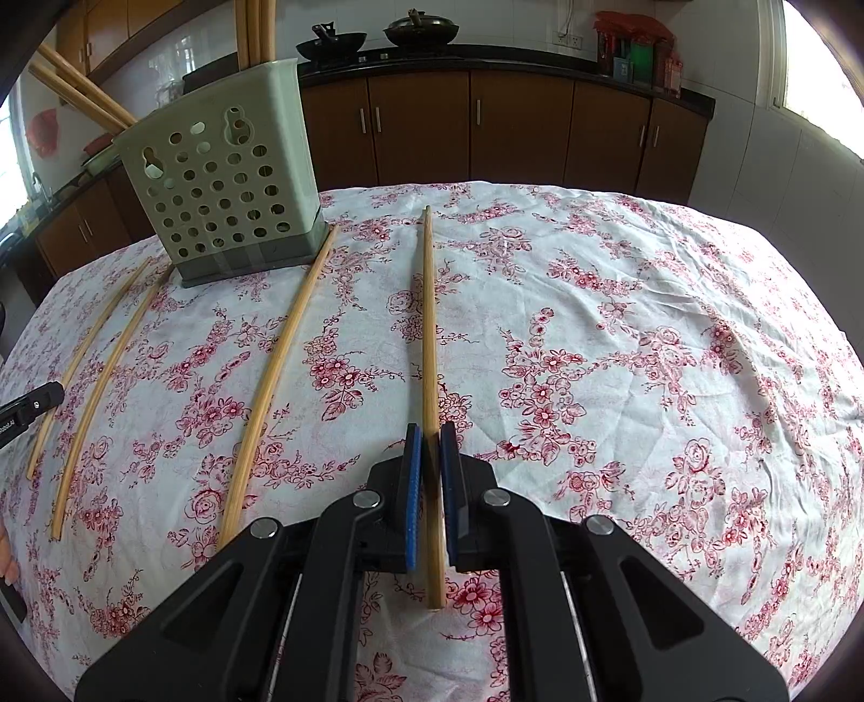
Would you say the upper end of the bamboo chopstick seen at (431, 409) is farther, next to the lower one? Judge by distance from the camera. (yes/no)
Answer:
yes
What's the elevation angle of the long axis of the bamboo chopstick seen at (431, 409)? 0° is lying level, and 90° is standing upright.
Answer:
0°
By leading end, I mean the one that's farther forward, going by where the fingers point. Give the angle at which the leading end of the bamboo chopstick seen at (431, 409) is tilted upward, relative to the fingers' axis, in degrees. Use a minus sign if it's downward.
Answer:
35
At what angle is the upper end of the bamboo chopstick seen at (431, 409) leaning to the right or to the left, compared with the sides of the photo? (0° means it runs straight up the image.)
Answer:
1° to the left
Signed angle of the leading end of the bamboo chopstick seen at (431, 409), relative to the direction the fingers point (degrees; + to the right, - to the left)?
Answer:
-1
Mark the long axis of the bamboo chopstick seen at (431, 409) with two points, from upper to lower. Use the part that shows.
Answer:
(427, 205) and (435, 609)
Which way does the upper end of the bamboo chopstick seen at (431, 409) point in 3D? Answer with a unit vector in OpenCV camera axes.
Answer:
(-0.02, -0.76, 0.65)
